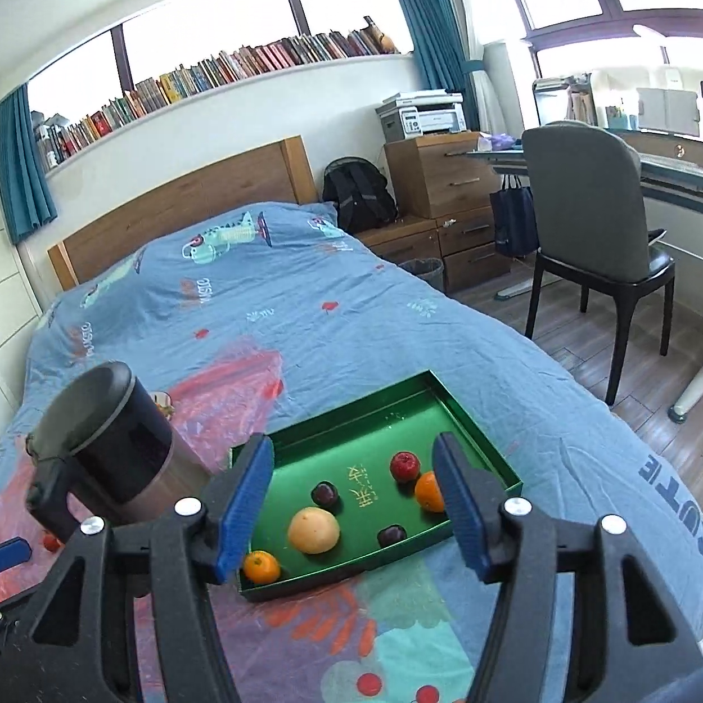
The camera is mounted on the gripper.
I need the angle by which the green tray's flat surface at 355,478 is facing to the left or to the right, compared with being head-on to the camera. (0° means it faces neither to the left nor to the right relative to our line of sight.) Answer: left by 18°
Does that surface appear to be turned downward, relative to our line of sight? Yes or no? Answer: no
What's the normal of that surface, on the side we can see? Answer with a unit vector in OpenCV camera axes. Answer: (-0.27, -0.81, -0.53)
